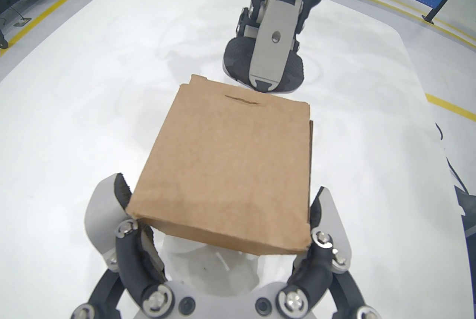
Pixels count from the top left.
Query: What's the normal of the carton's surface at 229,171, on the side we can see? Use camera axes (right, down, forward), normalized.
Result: (0.14, -0.52, -0.84)
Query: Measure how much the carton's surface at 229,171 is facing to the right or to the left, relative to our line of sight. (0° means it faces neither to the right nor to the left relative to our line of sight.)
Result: 6° to the right.
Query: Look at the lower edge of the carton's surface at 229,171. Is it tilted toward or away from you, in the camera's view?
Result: Toward me.
